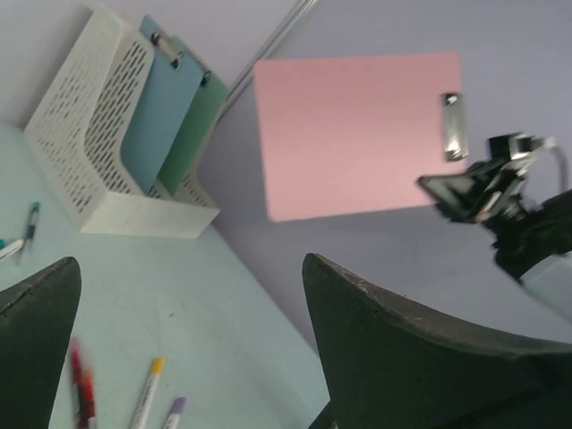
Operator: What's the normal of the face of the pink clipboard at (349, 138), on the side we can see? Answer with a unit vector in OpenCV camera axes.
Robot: x=0.33, y=-0.02, z=-0.94
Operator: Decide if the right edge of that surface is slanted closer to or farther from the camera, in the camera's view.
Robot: Farther.
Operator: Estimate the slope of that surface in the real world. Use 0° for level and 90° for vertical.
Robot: 64°.
